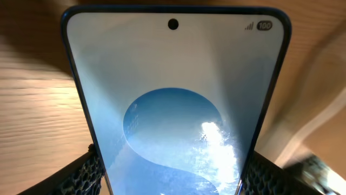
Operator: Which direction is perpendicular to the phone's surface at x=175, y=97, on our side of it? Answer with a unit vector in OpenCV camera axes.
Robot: x=-0.06, y=0.49, z=-0.87
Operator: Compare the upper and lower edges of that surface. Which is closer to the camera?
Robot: Upper
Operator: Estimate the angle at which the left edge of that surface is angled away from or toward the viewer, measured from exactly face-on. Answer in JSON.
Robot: {"direction": "away", "degrees": 3}
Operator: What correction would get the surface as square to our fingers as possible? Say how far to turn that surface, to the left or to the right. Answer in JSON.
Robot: {"turn": "right", "degrees": 3}
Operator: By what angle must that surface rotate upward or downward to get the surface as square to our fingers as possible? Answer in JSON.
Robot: {"turn": "up", "degrees": 3}
